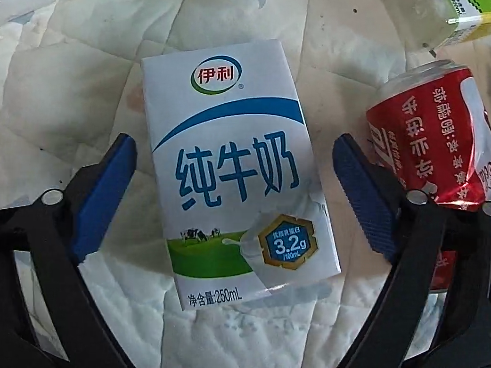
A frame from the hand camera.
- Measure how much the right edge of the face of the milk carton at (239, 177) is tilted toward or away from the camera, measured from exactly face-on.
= Away by 7 degrees
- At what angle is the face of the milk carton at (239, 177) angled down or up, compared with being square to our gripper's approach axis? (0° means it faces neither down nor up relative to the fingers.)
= Up by 41 degrees
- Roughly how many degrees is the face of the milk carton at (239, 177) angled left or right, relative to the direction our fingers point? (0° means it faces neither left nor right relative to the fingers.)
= Right by 7 degrees
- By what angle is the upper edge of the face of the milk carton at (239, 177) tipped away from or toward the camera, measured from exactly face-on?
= Away by 3 degrees
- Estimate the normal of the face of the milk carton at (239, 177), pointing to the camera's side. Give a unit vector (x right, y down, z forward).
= [0.14, -0.03, -0.99]
